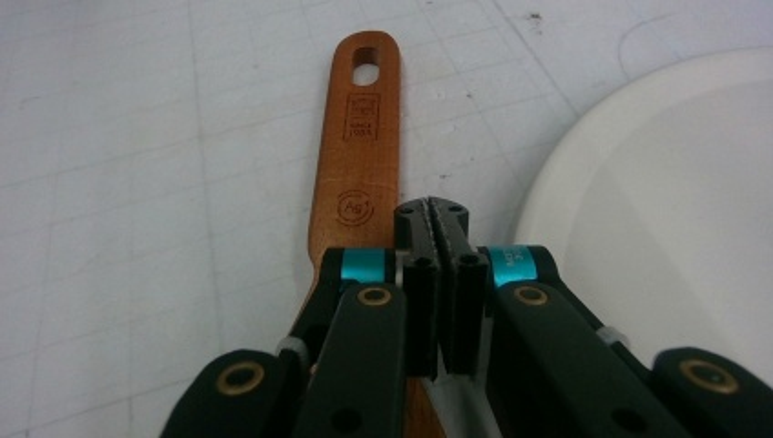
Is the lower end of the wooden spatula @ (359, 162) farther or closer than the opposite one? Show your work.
Ends: lower (346, 284); upper (372, 30)
Axis, upper to lower (right, down, forward): (-0.05, 0.86, -0.50)
Result: closer

